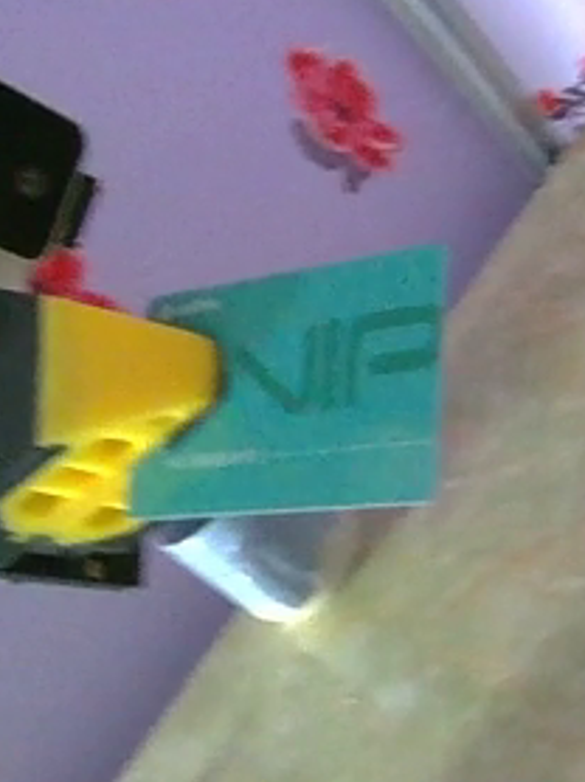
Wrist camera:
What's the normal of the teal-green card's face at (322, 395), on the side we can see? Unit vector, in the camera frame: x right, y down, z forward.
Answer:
(-0.64, -0.23, -0.73)
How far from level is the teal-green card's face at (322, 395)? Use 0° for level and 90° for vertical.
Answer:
33°
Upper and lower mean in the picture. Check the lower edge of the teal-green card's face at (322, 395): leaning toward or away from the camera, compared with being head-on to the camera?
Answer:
Toward the camera
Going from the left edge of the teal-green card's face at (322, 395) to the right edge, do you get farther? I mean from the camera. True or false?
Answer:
False
